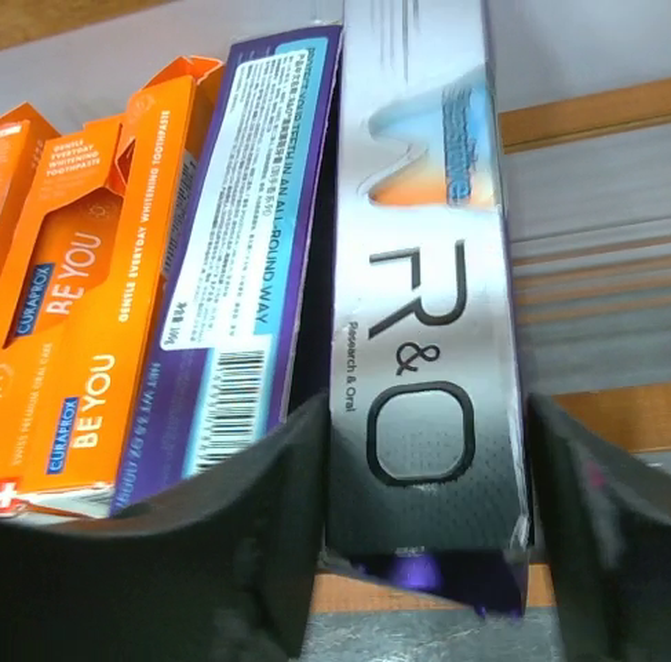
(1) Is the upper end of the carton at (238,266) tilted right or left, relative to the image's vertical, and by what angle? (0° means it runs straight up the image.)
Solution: 11° right
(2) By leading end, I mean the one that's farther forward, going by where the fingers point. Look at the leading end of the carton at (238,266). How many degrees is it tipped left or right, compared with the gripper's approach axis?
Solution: 2° right
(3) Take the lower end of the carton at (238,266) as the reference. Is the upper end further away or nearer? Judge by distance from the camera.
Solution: further away
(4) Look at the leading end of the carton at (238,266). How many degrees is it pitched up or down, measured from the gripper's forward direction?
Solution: 16° up
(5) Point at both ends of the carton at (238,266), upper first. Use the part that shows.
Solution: (292,7) and (189,516)
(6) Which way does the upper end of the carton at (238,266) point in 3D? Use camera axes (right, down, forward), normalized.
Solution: x=0.10, y=-0.91, z=0.40
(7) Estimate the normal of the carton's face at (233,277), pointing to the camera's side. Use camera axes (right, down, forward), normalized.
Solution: x=-0.39, y=-0.40, z=-0.83
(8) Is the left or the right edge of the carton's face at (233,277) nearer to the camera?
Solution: right
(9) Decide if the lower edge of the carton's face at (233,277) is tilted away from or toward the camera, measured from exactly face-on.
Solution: toward
